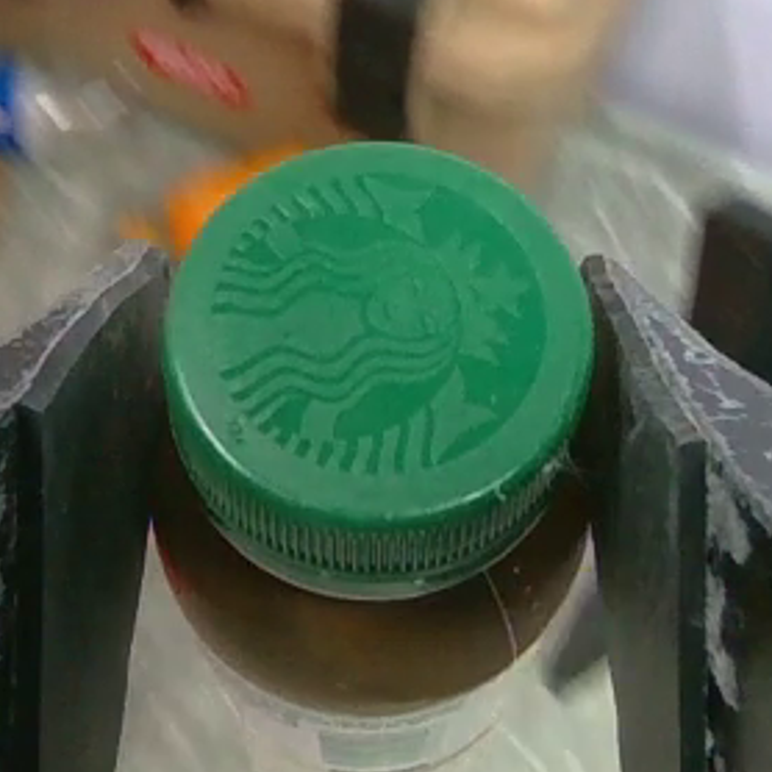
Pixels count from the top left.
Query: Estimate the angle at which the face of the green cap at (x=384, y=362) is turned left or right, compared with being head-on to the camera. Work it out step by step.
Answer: Normal (right, down, forward): x=0.01, y=-0.45, z=-0.90
Result: 1 degree right
